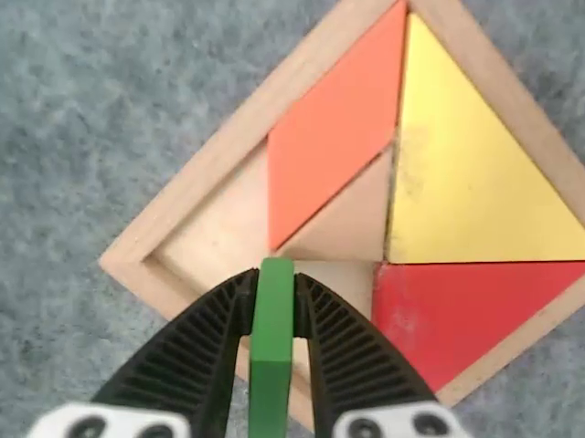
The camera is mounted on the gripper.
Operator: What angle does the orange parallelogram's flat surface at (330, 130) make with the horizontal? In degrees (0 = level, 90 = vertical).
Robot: 2 deg
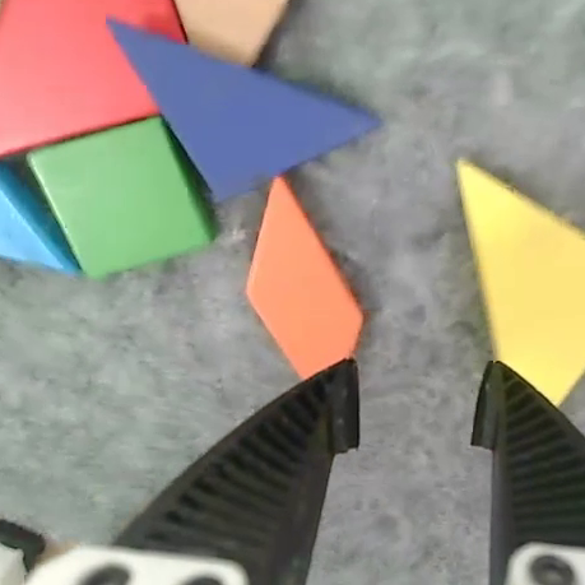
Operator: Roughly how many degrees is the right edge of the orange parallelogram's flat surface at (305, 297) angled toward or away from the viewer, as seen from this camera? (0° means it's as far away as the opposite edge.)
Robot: Toward by 2 deg
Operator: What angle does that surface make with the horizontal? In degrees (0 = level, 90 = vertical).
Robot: 4 deg
